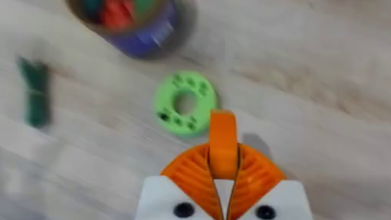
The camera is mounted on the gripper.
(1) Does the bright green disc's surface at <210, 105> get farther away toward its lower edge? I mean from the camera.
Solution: no
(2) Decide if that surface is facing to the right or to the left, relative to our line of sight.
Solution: to the left
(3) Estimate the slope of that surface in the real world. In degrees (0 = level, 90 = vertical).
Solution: 1 deg
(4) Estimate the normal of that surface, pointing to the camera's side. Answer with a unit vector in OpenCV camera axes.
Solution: x=-0.22, y=-0.23, z=-0.95
